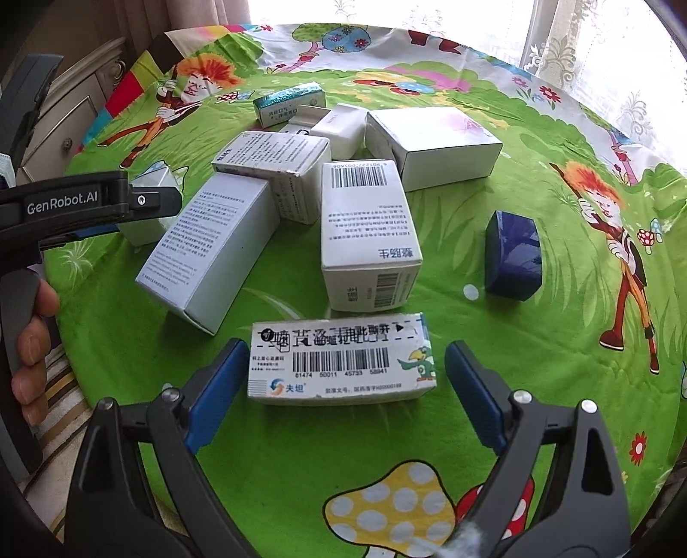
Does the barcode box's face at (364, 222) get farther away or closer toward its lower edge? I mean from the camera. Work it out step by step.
Normal (right, down, forward): x=-0.04, y=-0.48, z=-0.88
Result: closer

